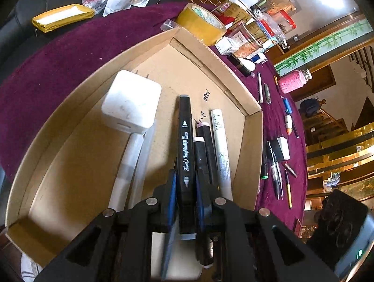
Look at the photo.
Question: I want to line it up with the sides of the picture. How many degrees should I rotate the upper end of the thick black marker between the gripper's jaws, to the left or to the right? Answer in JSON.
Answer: {"turn": "right", "degrees": 1}

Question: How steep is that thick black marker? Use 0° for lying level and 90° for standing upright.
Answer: 10 degrees

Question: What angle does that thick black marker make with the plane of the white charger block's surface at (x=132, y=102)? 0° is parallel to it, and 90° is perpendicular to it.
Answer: 11 degrees

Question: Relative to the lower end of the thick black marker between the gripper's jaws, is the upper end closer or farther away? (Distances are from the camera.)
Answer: Farther away

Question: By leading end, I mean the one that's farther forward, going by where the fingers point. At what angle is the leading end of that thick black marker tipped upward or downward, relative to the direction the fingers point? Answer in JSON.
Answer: {"direction": "up", "degrees": 44}

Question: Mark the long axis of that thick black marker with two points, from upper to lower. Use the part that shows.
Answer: (x=184, y=95) and (x=186, y=234)

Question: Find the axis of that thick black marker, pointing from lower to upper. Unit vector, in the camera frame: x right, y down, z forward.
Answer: [-0.02, -0.88, 0.48]

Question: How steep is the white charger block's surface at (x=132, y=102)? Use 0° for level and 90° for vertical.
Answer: 1 degree

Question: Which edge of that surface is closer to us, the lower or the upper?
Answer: The lower edge

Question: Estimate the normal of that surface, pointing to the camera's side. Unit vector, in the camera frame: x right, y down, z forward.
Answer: [0.56, -0.23, -0.80]

